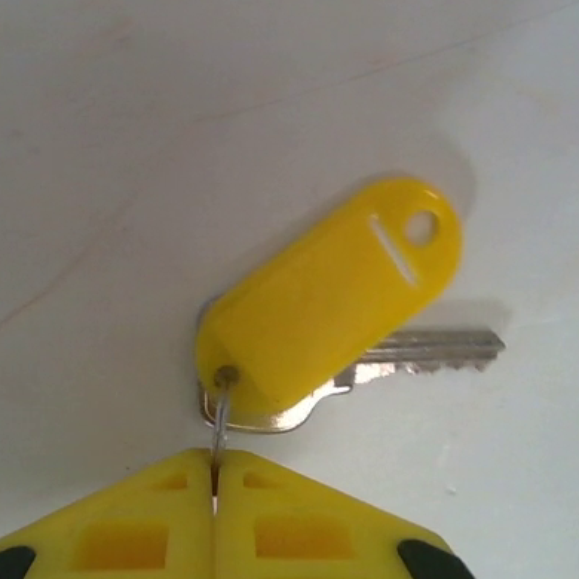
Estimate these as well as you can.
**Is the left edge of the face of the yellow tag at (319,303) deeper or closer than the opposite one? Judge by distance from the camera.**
Closer.

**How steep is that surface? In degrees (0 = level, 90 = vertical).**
6 deg.

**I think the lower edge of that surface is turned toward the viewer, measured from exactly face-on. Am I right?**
No.

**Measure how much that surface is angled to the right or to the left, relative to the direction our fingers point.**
Right by 5 deg.

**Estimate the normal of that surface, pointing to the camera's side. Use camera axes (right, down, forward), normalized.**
(0.21, 0.19, -0.96)

